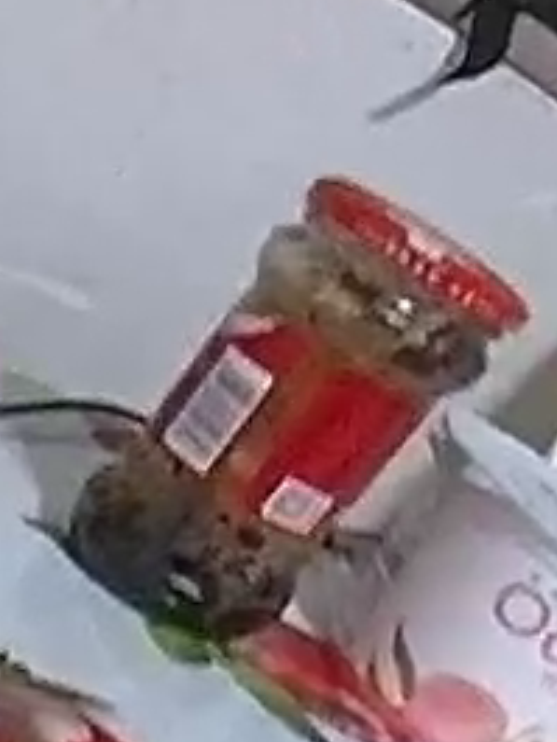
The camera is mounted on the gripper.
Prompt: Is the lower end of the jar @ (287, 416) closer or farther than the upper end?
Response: Farther

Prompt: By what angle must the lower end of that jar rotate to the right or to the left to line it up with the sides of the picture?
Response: Turn it 39° to the right

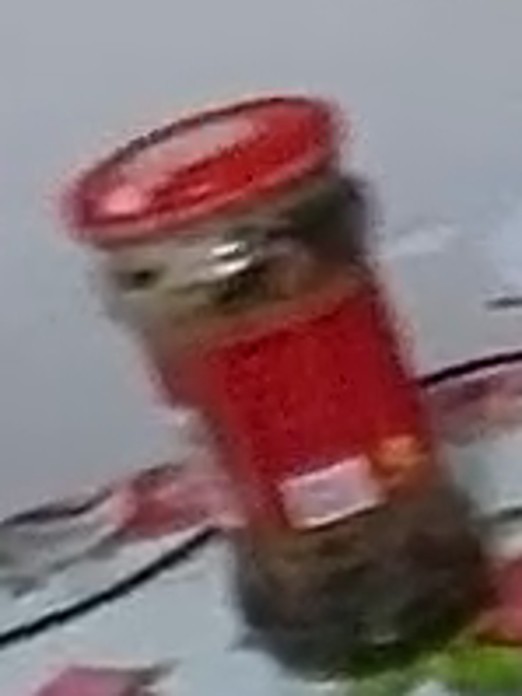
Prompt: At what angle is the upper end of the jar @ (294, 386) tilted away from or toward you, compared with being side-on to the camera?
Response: 22° toward me

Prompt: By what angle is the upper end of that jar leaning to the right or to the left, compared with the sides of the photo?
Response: 20° to the left

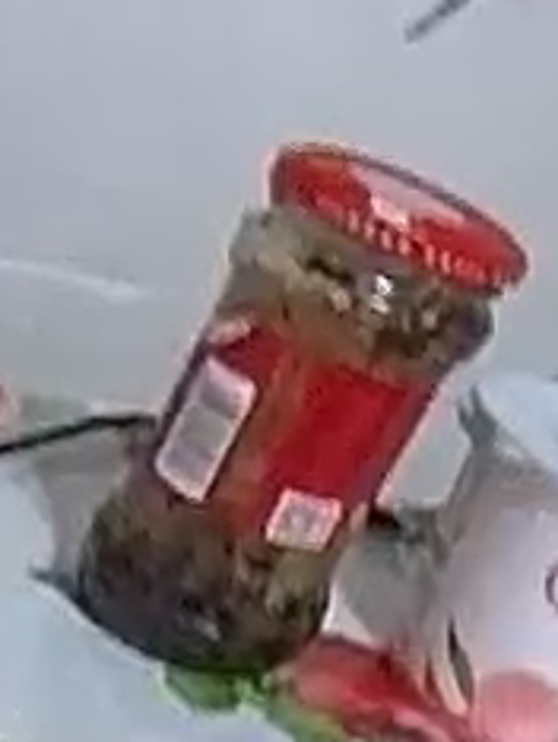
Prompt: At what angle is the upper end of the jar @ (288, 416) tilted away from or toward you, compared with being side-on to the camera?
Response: 18° toward me

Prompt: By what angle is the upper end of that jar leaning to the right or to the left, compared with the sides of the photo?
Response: 29° to the right

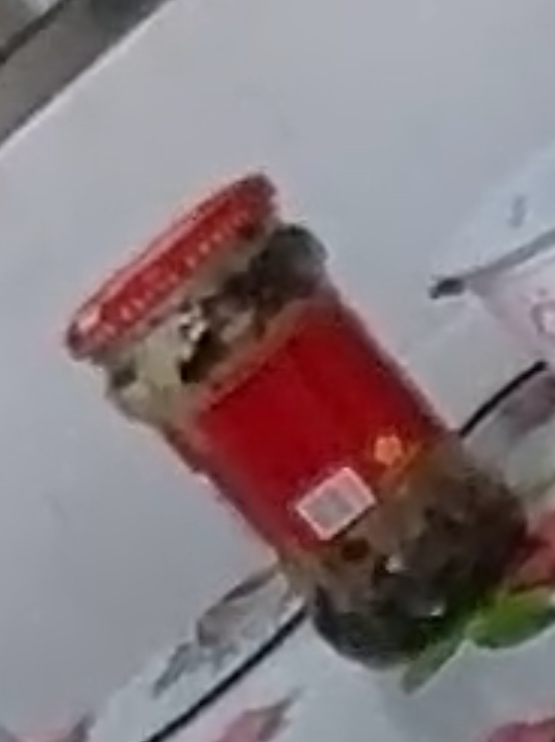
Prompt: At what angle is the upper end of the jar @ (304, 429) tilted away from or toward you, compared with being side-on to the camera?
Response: 12° toward me

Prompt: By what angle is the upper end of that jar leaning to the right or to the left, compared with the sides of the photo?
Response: 40° to the left

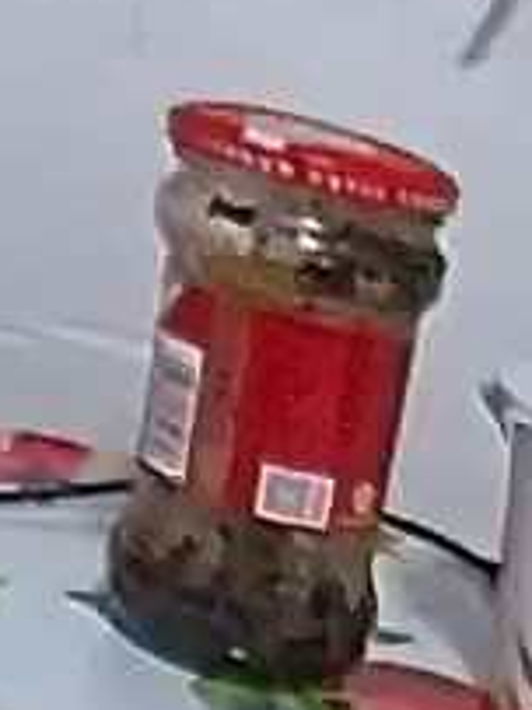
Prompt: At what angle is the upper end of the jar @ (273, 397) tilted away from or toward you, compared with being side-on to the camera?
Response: 14° toward me

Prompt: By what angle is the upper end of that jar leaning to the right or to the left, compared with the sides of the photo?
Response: 10° to the right

